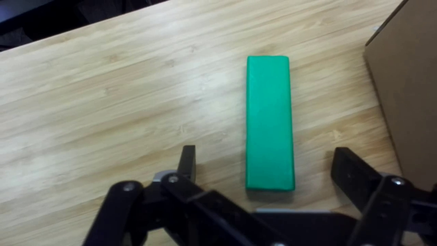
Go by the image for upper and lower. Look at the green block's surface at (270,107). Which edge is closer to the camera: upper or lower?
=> the lower edge
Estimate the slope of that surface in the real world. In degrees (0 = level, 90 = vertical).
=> 1 degree
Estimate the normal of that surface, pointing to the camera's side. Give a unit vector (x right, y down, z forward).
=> [-0.07, -0.26, -0.96]
